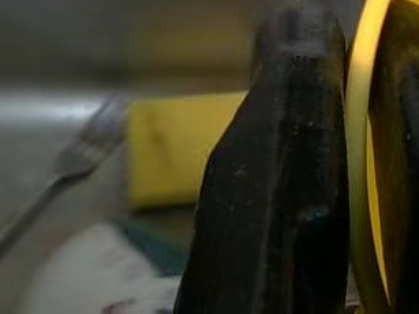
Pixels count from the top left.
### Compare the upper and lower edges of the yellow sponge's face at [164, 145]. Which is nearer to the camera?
lower

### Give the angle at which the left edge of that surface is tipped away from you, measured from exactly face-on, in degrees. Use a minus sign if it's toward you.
-5

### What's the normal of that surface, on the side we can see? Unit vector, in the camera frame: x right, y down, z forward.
x=0.14, y=-0.44, z=-0.88

